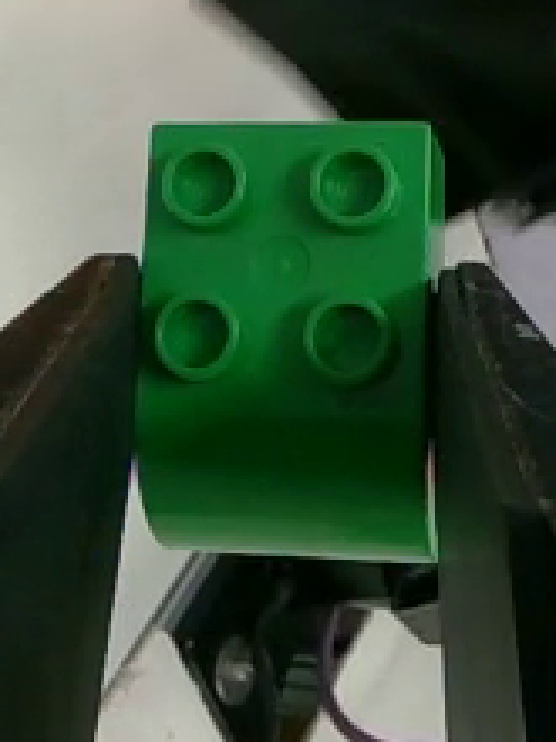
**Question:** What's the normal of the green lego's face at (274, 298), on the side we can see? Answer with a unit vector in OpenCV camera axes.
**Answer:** x=-0.09, y=-0.04, z=-0.99

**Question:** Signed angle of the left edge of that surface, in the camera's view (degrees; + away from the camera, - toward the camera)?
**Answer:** 6

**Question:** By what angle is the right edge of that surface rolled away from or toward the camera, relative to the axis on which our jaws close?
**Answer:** Toward by 3°

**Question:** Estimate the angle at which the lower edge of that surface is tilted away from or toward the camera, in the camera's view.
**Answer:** Toward by 5°

